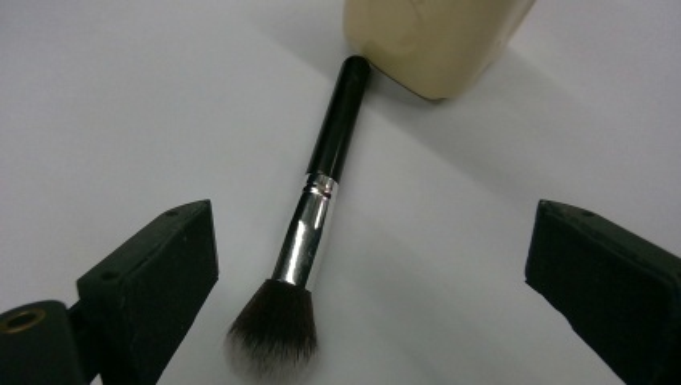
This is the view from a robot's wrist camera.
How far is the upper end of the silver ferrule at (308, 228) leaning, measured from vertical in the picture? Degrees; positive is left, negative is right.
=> -17
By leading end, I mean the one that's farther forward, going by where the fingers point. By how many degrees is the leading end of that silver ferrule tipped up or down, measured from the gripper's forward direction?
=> 47 degrees up
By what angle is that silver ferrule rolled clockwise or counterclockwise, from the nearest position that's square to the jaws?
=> 18 degrees clockwise
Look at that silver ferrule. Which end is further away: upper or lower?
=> upper
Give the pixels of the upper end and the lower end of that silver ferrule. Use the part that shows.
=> (324, 175) and (292, 284)
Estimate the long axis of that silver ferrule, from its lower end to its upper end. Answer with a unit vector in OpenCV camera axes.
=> (0.24, -0.88, 0.41)
